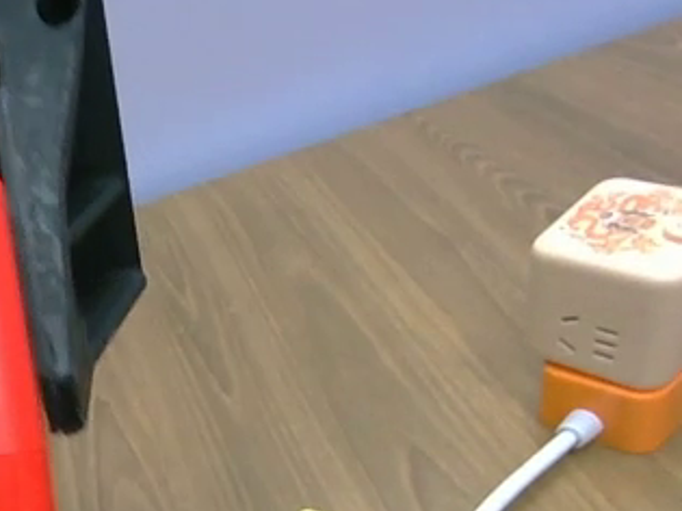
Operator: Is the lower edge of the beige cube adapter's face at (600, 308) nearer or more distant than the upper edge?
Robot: more distant
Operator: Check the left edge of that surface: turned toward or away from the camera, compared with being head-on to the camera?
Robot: away
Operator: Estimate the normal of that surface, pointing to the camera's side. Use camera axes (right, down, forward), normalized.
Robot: (-0.57, 0.48, -0.67)
